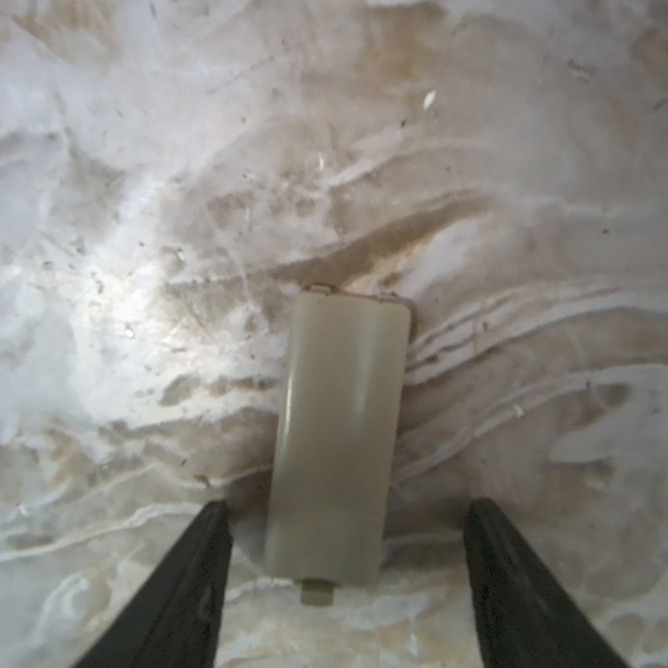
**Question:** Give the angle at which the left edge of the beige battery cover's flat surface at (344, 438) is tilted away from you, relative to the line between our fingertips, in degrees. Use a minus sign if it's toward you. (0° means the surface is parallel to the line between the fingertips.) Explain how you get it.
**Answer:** Normal (right, down, forward): x=-0.07, y=0.26, z=-0.96
Line between the fingertips: x=1.00, y=0.00, z=-0.02
Result: 2

